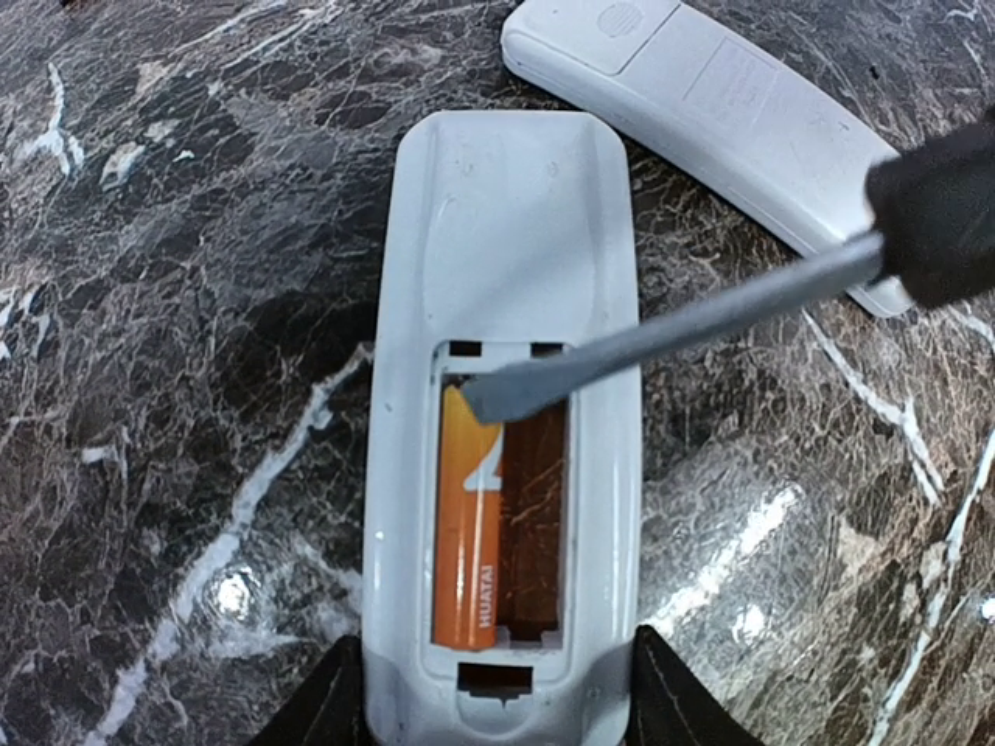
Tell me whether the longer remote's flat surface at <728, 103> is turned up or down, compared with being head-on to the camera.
up
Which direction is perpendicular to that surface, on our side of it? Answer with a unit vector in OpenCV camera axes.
[0.06, -0.22, -0.97]
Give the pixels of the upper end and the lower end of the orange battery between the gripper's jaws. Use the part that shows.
<470, 386> and <463, 649>
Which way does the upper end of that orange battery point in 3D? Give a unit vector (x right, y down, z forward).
[0.02, -0.98, 0.21]
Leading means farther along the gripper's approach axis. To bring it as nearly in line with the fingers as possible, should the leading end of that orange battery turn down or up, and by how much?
turn it down by 54 degrees
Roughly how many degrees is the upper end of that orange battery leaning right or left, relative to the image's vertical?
right by 2 degrees
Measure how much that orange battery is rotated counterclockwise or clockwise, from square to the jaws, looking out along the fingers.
clockwise by 3 degrees
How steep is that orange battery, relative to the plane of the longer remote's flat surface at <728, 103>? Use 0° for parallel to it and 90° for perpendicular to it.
1 degree
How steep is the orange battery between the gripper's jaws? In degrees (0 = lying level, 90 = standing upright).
2 degrees
